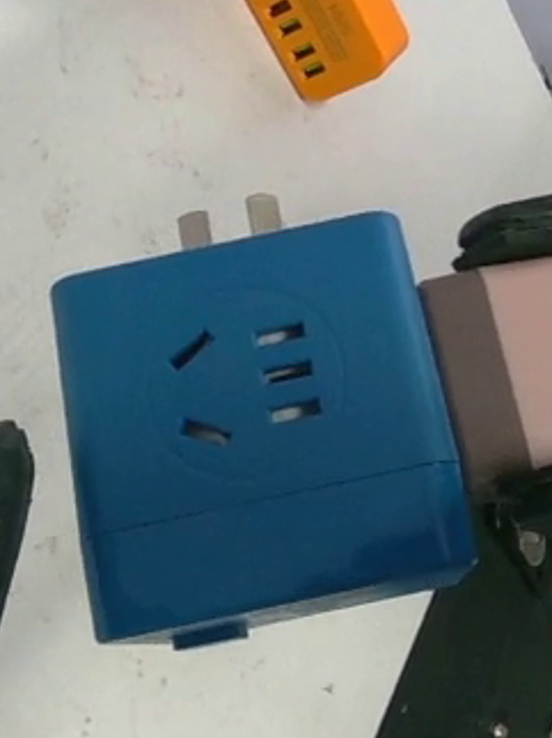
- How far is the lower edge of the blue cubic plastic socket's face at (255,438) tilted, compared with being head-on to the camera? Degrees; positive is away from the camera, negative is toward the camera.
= -9
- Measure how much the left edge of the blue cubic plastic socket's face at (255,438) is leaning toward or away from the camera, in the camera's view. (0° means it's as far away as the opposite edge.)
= Away by 6°.
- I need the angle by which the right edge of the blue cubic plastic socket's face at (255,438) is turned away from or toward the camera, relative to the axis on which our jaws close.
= 0°.
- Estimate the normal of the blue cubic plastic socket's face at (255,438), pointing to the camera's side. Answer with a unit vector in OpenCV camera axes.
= [-0.08, -0.22, -0.97]
